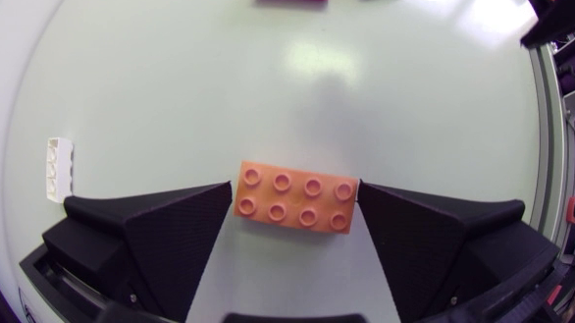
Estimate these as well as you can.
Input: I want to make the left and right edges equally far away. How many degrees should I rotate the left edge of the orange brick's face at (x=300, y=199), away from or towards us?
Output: turn it 4 degrees towards us
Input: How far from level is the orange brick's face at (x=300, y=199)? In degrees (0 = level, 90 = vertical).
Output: 6 degrees
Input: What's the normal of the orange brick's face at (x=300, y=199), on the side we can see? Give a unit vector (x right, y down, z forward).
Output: x=-0.13, y=-0.02, z=-0.99
